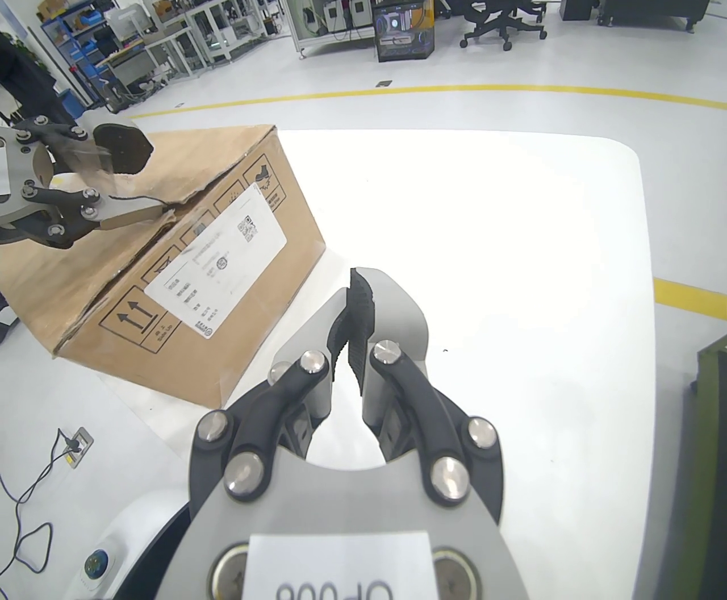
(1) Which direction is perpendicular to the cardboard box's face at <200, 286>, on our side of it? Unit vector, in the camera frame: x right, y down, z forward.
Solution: [0.88, 0.25, -0.40]
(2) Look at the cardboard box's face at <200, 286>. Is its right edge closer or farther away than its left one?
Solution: Farther away
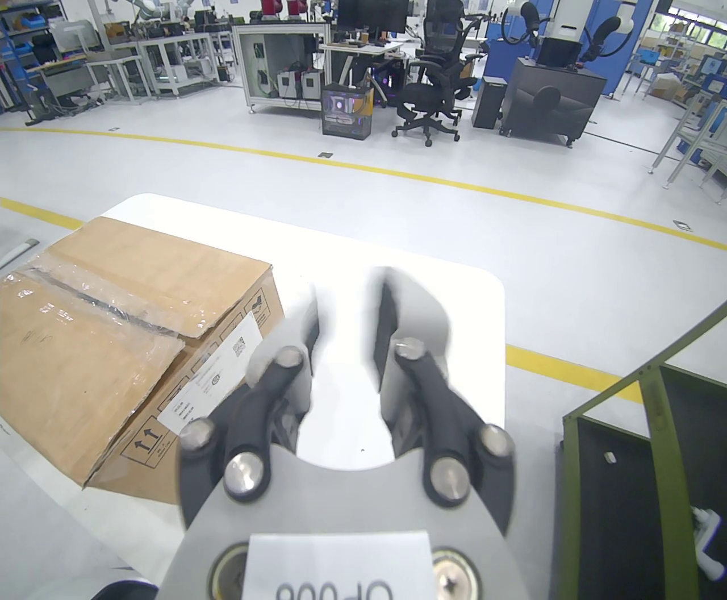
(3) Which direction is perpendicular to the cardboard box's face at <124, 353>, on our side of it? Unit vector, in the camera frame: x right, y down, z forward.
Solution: [0.00, -0.62, -0.78]
